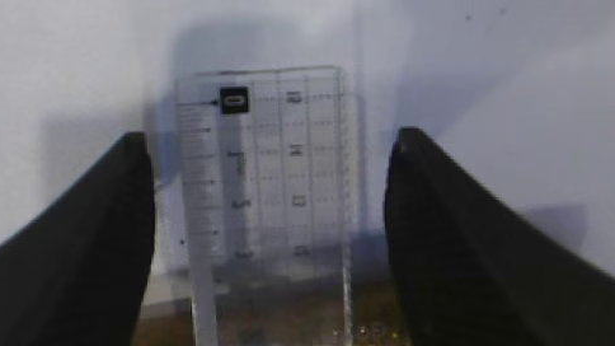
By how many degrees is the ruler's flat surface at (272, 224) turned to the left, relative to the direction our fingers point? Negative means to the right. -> -5
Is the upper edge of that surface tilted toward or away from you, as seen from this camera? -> toward
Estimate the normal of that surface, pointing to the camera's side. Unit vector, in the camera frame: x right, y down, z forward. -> (0.16, 0.45, -0.88)
